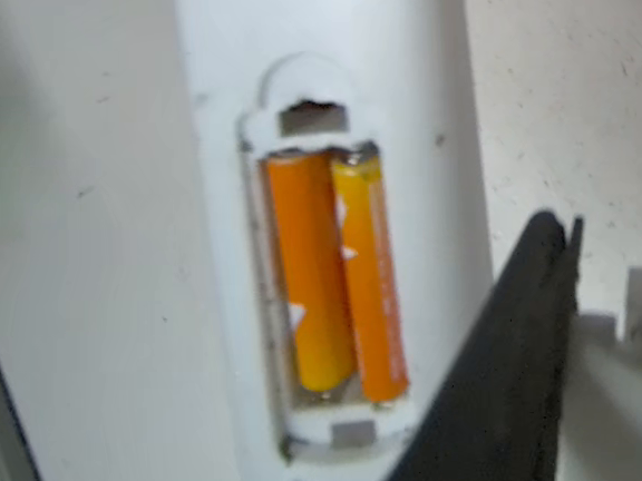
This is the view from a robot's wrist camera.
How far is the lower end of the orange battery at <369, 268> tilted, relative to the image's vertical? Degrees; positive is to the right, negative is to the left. 8
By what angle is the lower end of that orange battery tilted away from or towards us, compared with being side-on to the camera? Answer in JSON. {"direction": "away", "degrees": 31}
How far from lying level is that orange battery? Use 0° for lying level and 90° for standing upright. 35 degrees.
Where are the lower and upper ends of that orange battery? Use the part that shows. <388, 402> and <352, 148>
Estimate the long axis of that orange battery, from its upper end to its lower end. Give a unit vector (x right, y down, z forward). (0.22, 0.85, 0.48)
